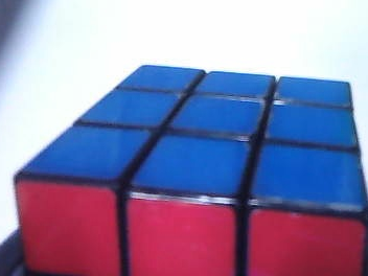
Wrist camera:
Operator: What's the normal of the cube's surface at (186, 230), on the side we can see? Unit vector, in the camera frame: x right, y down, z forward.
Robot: [-0.28, 0.44, -0.86]
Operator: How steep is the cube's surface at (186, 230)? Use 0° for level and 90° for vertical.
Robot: 45°.
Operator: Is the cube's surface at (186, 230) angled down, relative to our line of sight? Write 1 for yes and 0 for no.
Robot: 1
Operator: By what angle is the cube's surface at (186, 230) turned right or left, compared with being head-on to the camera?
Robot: Left by 19°.
